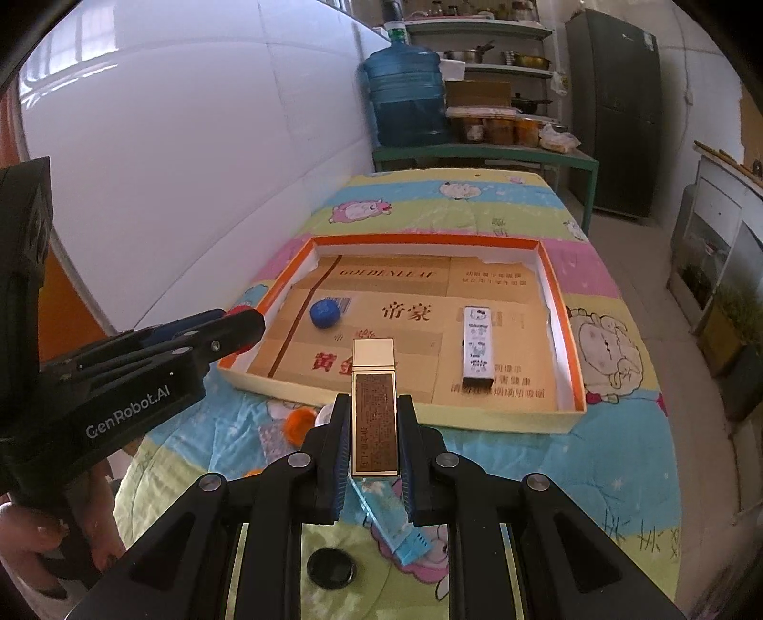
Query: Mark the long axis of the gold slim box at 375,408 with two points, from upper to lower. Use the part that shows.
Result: 374,338 and 375,477
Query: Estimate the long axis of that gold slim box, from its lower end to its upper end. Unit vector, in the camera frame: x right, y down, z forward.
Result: x=-0.02, y=-0.77, z=0.64
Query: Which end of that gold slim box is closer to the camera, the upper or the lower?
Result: Lower
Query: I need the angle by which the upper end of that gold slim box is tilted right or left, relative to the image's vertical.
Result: 0 degrees
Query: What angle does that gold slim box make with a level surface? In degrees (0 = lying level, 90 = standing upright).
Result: 9 degrees
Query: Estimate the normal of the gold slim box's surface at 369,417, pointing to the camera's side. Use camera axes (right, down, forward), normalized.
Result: x=-0.02, y=-0.64, z=-0.77
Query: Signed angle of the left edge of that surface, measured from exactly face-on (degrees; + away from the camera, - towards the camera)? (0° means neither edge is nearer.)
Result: 3
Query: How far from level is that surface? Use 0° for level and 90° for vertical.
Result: 12 degrees
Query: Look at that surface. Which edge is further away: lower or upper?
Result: Upper
